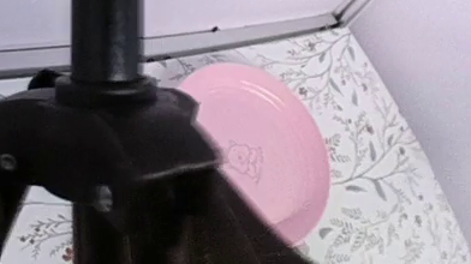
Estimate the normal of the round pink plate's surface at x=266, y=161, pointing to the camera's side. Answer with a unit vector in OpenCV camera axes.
(0.54, -0.39, -0.74)
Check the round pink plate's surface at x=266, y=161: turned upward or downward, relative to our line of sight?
up
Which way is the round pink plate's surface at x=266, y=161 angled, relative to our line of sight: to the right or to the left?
right
